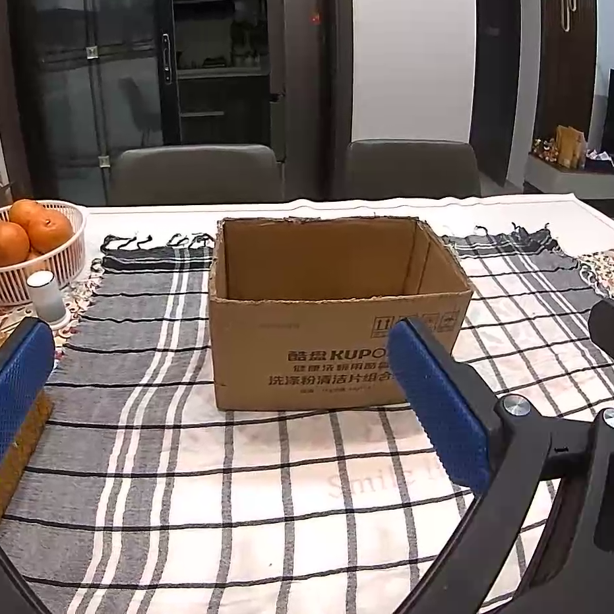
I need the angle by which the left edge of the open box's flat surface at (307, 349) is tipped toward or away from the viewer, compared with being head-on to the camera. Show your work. Normal (right, down, forward): [0.09, 0.64, -0.76]
Result: Toward the viewer by 7 deg
